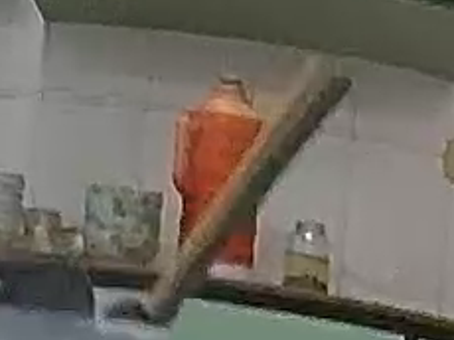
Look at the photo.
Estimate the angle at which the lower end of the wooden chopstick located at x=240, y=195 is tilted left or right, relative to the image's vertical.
37 degrees left
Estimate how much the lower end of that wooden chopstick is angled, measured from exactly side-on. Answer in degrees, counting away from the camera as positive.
-6
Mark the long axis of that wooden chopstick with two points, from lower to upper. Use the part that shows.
x=143, y=326 and x=338, y=67
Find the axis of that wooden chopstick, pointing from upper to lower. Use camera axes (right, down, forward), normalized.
[-0.57, 0.81, -0.11]
